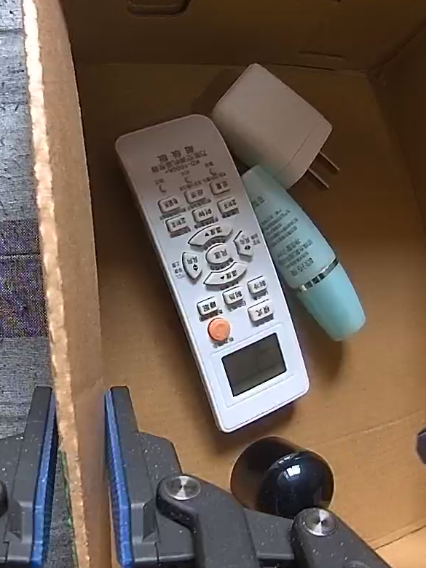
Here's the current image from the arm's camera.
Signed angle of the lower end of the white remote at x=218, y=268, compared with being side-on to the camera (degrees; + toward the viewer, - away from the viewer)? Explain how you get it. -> Ends: lower x=265, y=419; upper x=158, y=120
Axis, upper to lower (right, down, forward): (0.34, 0.94, 0.09)
Result: -4
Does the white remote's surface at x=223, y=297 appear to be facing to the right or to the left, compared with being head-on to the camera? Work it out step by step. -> Normal (right, down, forward): (0.34, -0.03, -0.94)
Result: right
